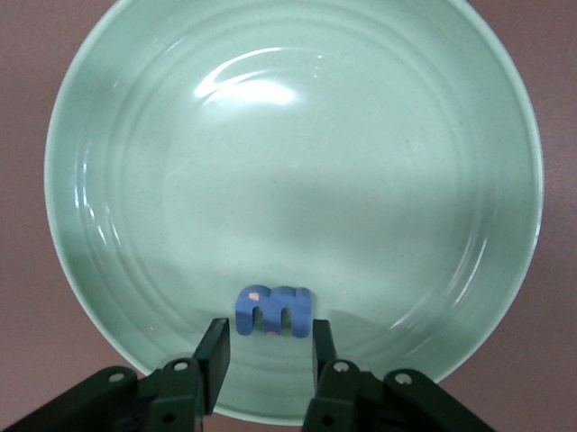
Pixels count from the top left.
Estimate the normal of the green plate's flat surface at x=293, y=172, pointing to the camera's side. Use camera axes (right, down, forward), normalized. (-0.08, 0.21, -0.97)
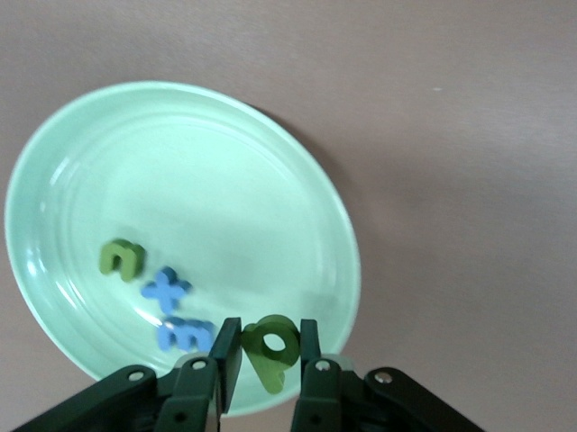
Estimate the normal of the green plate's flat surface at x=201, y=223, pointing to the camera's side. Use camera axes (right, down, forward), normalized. (-0.13, 0.30, -0.94)
